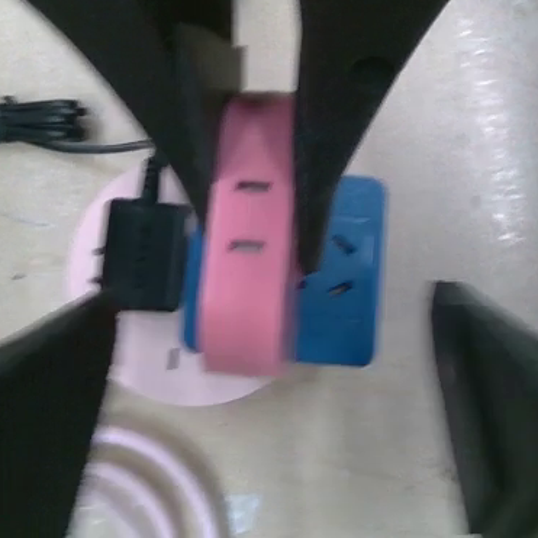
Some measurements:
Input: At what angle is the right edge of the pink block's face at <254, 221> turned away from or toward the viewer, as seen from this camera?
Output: 8° toward
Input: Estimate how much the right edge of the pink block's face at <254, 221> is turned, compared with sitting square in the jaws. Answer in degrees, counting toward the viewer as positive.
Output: 3
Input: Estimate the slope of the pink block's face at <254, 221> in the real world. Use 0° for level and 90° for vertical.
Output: 3°
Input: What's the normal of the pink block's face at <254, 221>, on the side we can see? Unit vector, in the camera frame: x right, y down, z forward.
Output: x=-0.12, y=-0.07, z=-0.99
